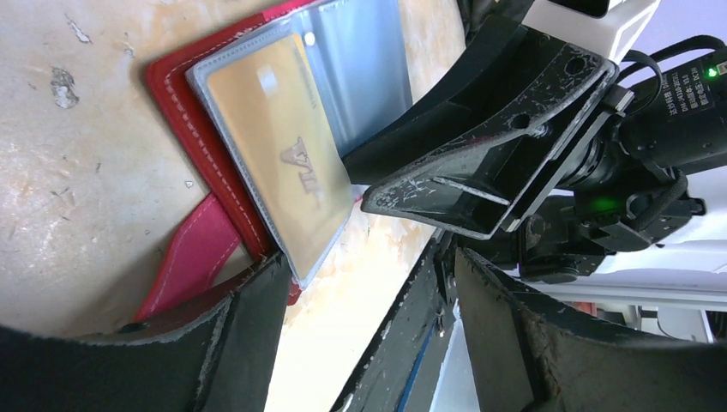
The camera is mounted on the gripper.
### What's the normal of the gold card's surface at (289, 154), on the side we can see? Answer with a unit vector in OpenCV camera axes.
x=0.88, y=0.04, z=-0.47

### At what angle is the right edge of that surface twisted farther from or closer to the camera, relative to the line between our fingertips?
Farther by 62 degrees.

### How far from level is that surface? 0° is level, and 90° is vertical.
5 degrees.

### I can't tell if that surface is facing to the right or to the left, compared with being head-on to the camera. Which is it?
Right.

